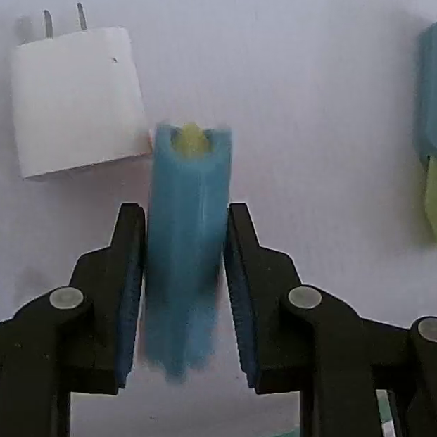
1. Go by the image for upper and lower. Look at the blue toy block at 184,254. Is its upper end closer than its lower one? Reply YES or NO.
YES
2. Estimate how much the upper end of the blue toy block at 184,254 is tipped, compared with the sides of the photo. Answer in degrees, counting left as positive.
-4
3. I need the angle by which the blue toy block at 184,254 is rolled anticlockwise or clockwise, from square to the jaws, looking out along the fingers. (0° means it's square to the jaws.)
3 degrees clockwise
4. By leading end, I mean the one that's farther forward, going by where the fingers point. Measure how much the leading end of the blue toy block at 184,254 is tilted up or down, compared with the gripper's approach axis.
71 degrees up
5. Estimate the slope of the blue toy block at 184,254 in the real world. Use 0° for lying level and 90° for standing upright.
8 degrees
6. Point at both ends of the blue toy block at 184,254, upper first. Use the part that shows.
192,124 and 176,382
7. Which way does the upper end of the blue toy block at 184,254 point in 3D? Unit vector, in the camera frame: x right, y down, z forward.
x=0.06, y=-0.98, z=-0.19
